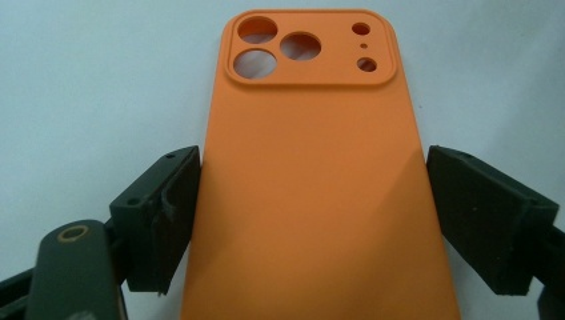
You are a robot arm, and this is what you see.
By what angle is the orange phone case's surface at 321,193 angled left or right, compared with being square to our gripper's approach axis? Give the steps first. Normal (right, down, forward): [-0.02, -0.43, -0.90]
Fingers: [0.00, -0.30, 0.95]
Result: Left by 1 deg.
